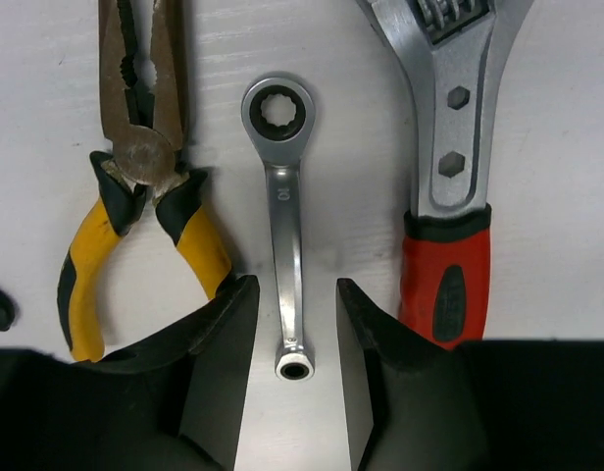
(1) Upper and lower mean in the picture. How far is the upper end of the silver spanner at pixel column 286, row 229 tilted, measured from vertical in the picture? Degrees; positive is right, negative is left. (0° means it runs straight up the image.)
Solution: -4
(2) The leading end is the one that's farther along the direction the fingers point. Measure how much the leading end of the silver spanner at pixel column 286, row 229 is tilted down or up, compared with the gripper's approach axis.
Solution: 75° up.
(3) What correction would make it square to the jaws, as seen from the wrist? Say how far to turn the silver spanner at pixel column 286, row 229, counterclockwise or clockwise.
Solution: Turn it 1° clockwise.
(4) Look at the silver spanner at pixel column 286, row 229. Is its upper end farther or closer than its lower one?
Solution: Closer.
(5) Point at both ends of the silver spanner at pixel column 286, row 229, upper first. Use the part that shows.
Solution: column 276, row 75 and column 296, row 379
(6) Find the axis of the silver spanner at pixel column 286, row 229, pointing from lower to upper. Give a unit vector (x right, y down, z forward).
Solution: x=-0.03, y=-0.82, z=-0.57
